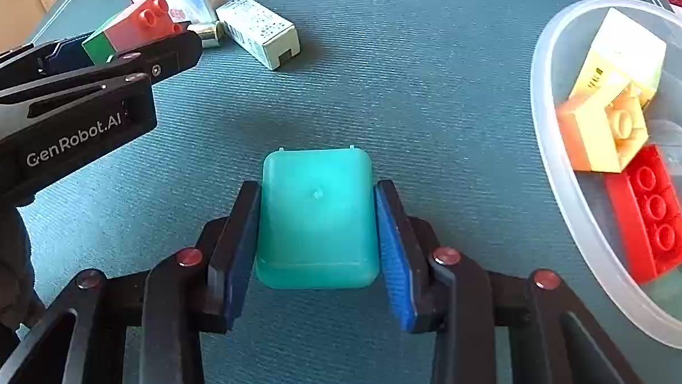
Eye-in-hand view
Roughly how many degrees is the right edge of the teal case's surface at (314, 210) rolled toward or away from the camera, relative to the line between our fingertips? toward by 6°
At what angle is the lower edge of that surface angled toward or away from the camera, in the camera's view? toward by 20°
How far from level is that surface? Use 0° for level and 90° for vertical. 3°
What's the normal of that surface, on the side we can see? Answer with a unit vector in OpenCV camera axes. [-0.04, -0.40, -0.92]
